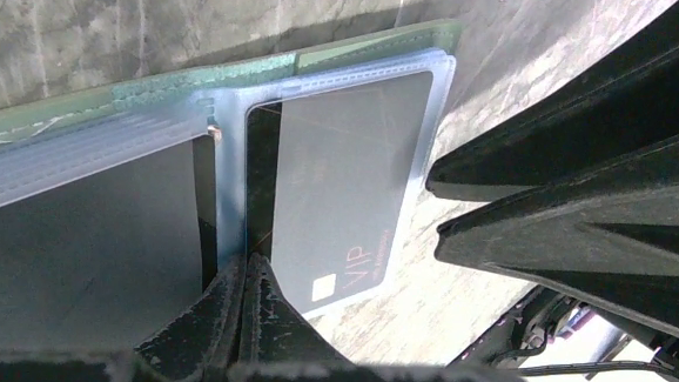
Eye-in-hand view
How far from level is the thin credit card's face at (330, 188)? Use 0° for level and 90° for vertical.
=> 3 degrees.
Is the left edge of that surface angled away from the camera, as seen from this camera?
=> No.
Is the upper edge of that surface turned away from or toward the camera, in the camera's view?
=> Toward.
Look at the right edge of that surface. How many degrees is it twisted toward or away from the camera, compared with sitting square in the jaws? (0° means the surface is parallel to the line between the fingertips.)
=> 32 degrees away.
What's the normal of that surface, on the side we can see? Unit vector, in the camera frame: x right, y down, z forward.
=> (0.62, 0.49, -0.62)
